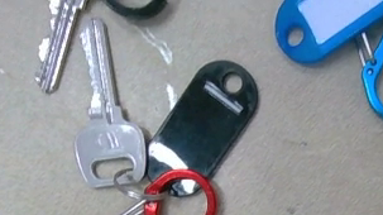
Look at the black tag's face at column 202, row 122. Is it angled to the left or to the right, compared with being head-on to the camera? left
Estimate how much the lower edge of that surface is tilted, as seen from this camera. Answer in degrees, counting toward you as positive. 10
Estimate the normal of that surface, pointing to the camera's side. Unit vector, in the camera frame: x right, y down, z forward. (-0.21, -0.19, -0.96)
